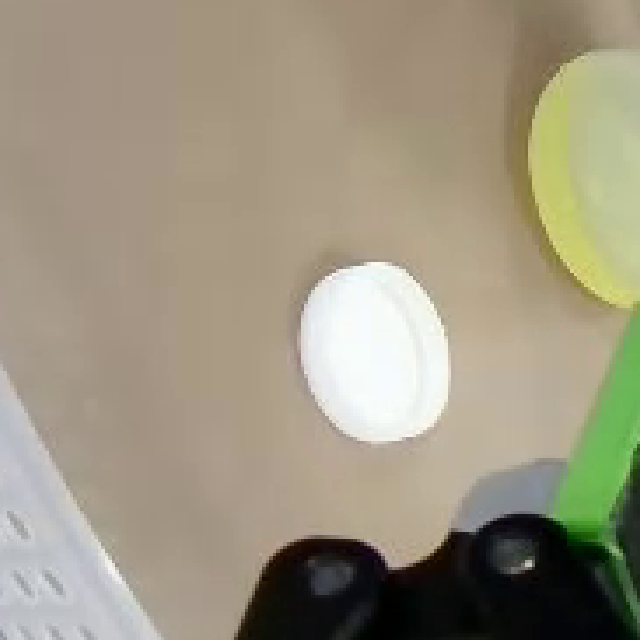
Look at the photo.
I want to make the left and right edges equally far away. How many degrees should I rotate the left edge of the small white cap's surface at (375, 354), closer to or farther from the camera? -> Turn it 41° farther from the camera
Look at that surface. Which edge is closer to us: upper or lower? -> Lower
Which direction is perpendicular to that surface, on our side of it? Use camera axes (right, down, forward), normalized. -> [0.62, -0.12, -0.77]
